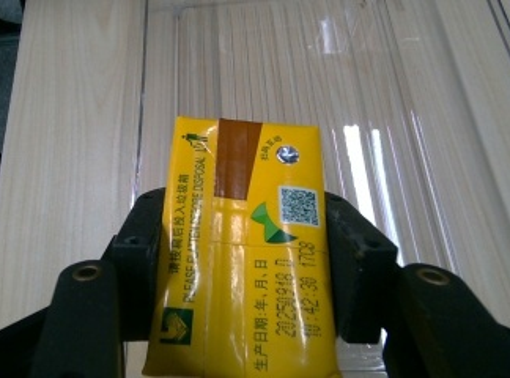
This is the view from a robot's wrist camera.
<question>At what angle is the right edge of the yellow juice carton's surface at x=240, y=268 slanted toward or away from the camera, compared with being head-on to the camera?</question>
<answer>1 deg away from the camera</answer>
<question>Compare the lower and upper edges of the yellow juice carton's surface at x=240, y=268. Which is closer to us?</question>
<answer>the lower edge</answer>
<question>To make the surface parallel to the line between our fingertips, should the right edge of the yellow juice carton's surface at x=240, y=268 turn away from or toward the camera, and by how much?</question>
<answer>turn it 5 deg away from the camera</answer>
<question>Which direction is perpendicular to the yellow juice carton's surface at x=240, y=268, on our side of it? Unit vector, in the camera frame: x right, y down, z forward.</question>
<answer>x=0.06, y=-0.38, z=-0.92</answer>
